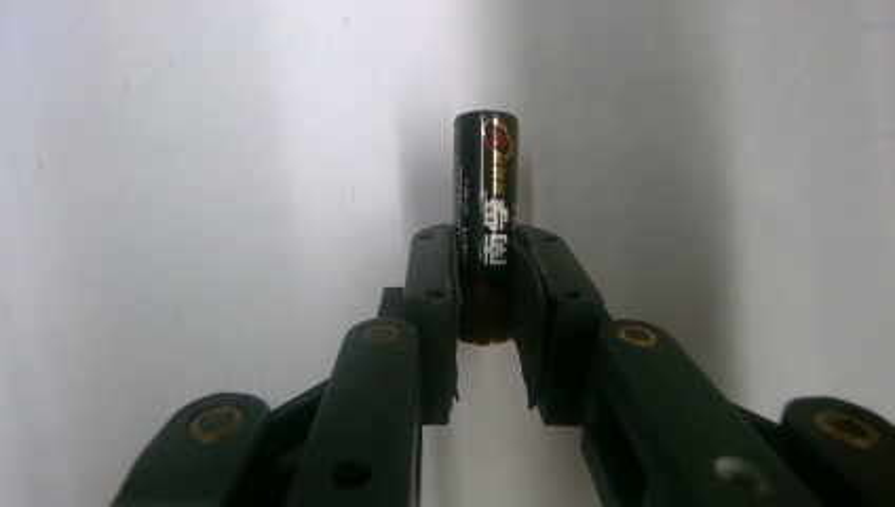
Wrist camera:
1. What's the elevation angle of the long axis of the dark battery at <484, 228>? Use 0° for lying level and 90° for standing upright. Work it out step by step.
Ends: lower <487, 343>; upper <482, 110>
Axis, upper to lower (right, down, forward): (0.03, 1.00, 0.08)
Up: (0.07, 0.09, -0.99)
Result: 0°
